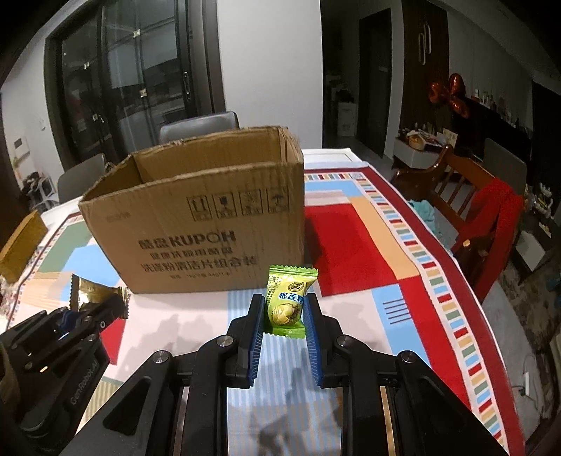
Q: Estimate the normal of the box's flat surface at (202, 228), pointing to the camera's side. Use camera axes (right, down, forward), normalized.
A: (0.08, 0.63, -0.77)
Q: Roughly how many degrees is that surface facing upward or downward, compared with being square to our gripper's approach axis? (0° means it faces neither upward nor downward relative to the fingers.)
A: downward by 28 degrees
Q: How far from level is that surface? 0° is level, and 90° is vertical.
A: 90 degrees
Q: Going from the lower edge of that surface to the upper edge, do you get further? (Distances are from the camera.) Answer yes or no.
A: no
